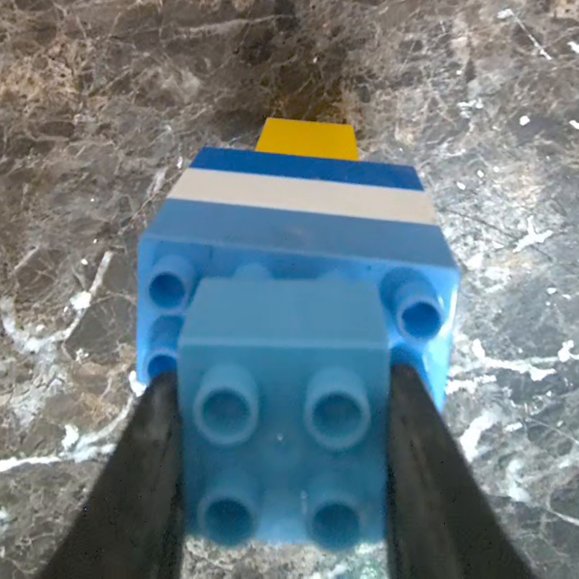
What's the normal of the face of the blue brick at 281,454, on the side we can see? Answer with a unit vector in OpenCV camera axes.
x=0.00, y=0.38, z=-0.92

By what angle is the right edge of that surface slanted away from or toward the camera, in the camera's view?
1 degree toward

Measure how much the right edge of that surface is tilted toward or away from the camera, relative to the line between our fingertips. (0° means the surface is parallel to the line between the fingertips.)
0 degrees

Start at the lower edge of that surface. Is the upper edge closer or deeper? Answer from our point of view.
closer

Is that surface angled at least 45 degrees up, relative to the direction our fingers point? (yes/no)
no

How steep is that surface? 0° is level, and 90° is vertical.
8 degrees

